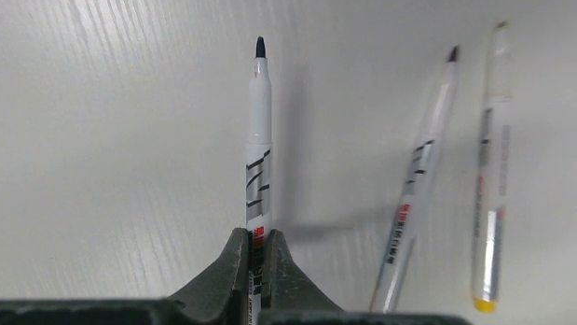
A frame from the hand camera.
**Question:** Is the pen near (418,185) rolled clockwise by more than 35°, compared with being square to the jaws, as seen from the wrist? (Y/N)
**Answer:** N

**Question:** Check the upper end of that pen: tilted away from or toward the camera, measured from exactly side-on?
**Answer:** Toward the camera

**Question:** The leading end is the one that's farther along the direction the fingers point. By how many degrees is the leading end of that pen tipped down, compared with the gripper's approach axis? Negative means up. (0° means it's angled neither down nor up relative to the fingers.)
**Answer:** -55

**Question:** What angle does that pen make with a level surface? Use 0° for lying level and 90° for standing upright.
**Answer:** 1°

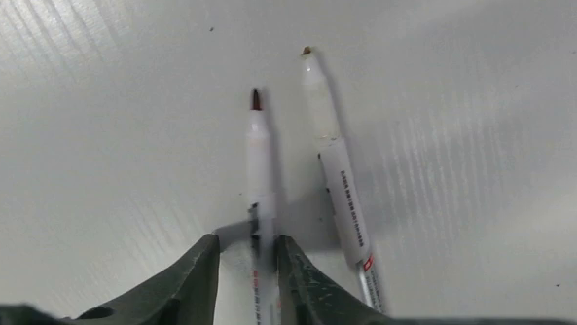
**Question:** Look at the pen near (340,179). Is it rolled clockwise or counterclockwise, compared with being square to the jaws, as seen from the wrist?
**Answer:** Counterclockwise

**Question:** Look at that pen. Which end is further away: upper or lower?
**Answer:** The lower end

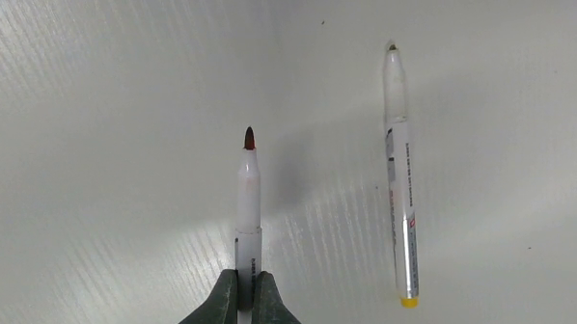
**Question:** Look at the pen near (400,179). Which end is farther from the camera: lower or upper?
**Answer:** The lower end

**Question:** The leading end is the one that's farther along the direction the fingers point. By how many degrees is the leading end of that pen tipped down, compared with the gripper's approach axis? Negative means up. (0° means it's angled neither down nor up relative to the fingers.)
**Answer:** -64

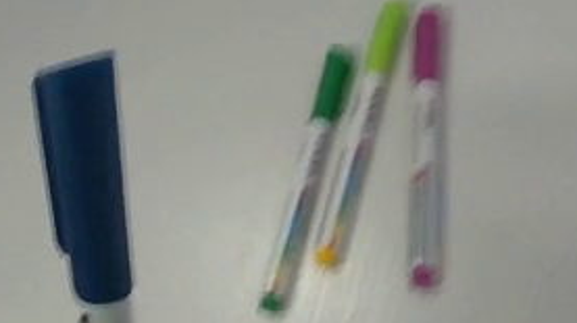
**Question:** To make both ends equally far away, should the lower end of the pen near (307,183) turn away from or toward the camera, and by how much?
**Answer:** Turn it 18° away from the camera

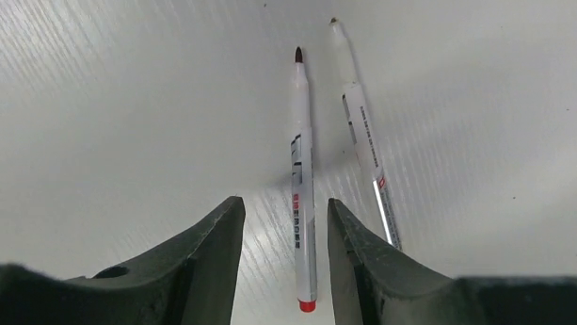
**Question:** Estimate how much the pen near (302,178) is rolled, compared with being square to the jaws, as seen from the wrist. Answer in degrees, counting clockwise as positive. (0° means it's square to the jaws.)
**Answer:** -1

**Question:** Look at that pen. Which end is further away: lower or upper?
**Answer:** The lower end

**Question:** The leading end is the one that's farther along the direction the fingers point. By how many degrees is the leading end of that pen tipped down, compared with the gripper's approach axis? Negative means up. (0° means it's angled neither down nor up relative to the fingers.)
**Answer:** -56

